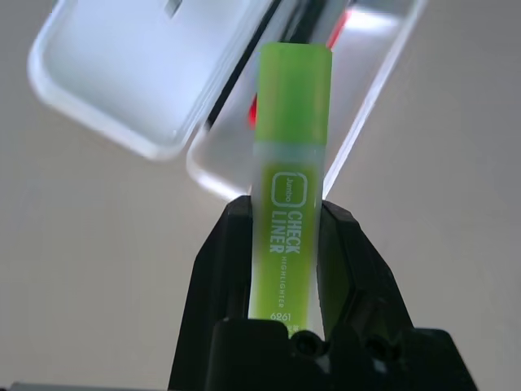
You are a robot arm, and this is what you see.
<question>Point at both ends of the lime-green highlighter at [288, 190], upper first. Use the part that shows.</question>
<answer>[295, 43] and [280, 334]</answer>
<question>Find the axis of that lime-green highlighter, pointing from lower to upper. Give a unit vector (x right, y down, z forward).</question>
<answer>[0.04, -0.99, -0.12]</answer>
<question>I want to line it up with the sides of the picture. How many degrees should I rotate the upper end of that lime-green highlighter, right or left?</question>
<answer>turn it 3° left</answer>
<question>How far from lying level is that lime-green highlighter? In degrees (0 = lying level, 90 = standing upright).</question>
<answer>18°</answer>
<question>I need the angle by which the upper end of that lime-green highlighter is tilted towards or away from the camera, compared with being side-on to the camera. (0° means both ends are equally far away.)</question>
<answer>7° towards</answer>
